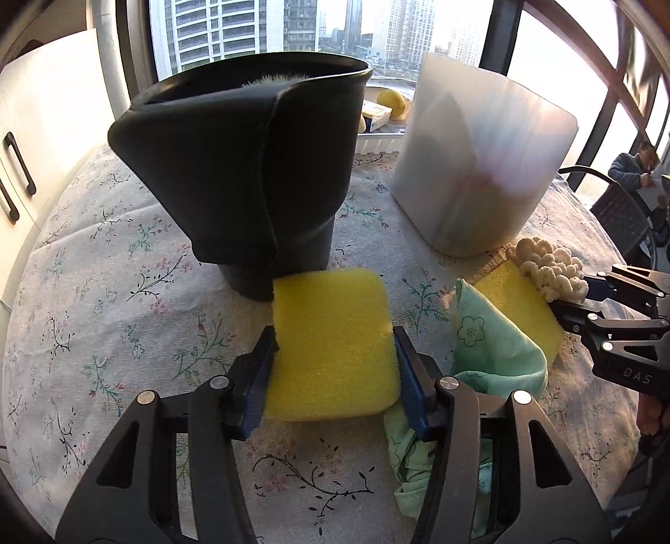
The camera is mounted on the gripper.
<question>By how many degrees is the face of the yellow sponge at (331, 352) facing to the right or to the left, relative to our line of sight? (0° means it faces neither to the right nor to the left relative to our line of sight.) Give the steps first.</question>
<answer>Normal (right, down, forward): x=0.00, y=-0.51, z=-0.86
Result: 1 deg left</answer>
